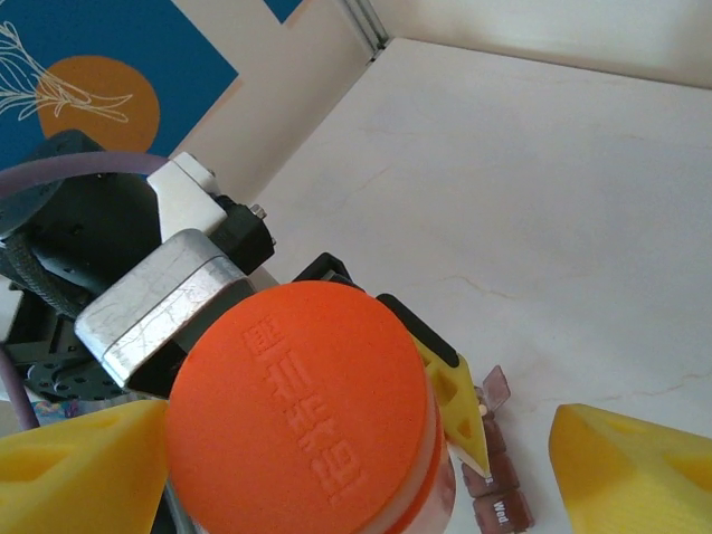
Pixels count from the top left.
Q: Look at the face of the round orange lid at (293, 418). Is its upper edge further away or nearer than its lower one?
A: further away
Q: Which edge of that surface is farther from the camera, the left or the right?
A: the left edge
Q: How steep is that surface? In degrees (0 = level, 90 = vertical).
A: 24°
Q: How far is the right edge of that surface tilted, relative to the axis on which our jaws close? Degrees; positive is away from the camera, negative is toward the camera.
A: -6
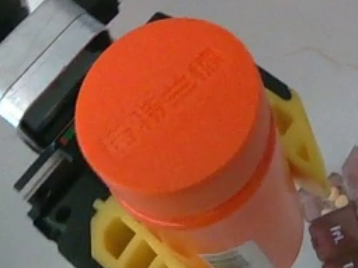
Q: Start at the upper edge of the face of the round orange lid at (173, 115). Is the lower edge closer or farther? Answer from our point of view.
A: closer
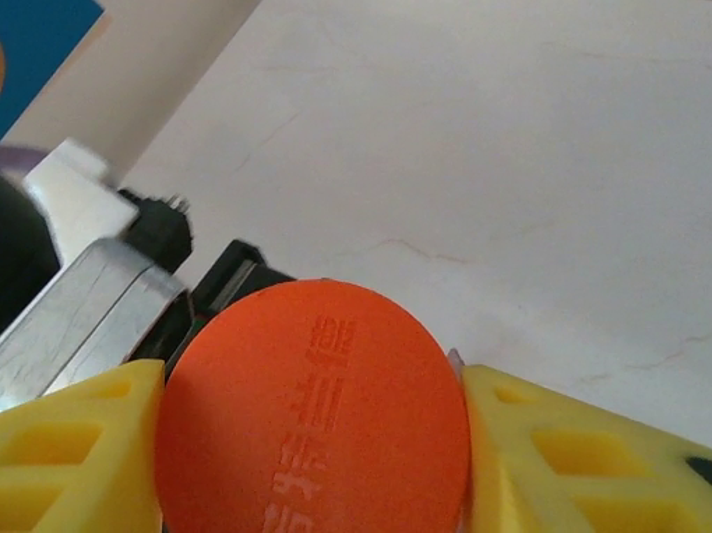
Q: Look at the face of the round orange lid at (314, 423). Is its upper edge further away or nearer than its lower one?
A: further away
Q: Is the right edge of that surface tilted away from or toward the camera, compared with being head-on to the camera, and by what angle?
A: 0°
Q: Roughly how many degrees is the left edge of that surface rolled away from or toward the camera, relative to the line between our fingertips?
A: 0°
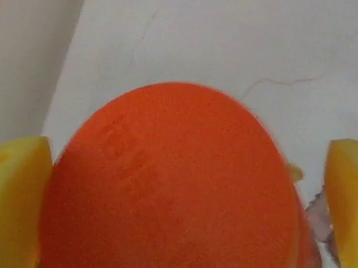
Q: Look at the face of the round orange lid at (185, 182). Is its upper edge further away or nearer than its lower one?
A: further away
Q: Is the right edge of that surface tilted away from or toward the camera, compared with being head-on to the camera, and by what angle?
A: toward the camera by 17°
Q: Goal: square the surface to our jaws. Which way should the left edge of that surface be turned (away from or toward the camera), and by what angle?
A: turn it toward the camera by 16°
